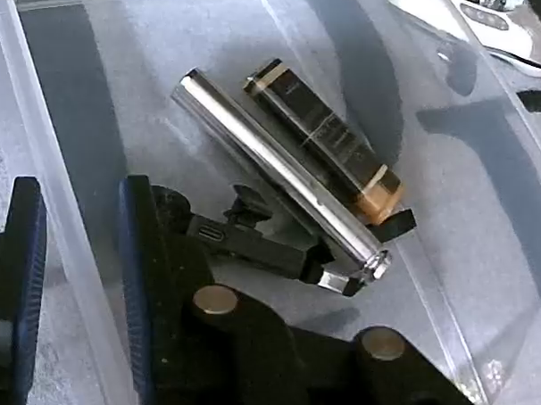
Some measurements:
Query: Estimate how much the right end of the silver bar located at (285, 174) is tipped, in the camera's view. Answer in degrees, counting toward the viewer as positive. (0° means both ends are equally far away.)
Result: -2
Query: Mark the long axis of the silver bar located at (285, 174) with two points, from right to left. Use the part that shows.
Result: (387, 269) and (181, 79)
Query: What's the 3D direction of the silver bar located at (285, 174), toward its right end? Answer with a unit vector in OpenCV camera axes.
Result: x=0.73, y=0.68, z=0.04
